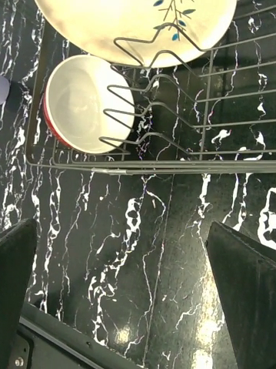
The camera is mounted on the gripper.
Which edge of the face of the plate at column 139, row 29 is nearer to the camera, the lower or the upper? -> Upper
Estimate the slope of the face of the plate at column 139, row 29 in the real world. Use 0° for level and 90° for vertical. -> 80°
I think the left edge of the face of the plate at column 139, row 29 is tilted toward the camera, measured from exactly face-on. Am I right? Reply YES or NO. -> NO
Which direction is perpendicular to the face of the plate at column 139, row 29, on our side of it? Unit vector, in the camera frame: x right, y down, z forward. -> x=-0.19, y=0.95, z=-0.24
